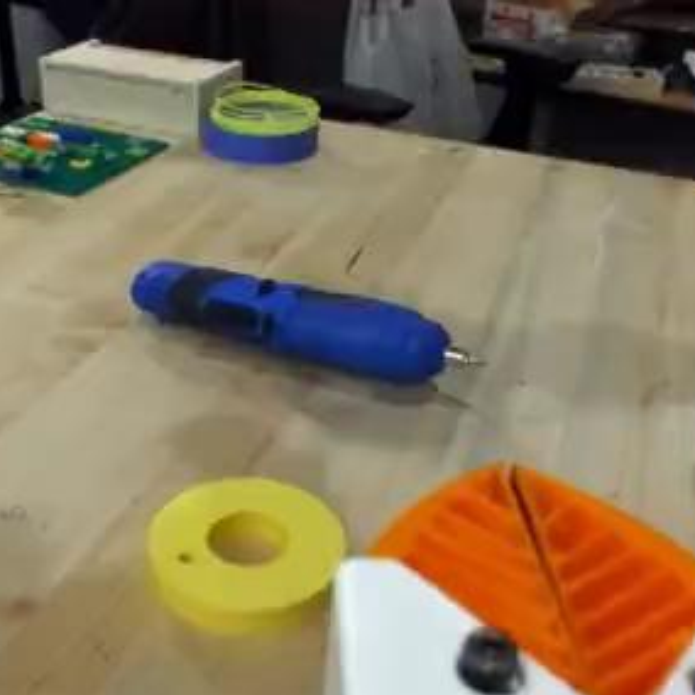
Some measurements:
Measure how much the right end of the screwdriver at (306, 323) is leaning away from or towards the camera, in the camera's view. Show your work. Ends: right (478, 364); left (133, 280)
Axis, left to right (right, down, forward): x=0.93, y=0.23, z=-0.29
Result: Towards the camera by 21°.
